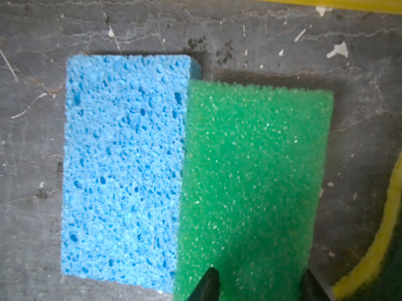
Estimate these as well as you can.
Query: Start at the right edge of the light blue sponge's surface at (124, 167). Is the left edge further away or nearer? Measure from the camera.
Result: Further away.
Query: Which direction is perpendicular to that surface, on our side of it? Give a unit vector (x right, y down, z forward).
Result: (-0.42, -0.04, -0.91)
